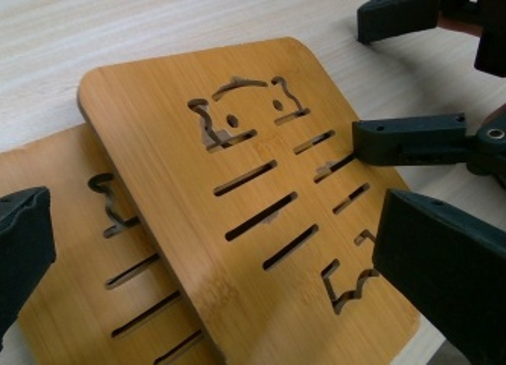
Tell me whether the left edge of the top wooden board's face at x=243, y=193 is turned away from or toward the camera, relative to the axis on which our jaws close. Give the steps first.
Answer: Normal (right, down, forward): (0.57, -0.37, -0.73)
Line between the fingertips: (0.98, 0.00, 0.21)
Result: toward
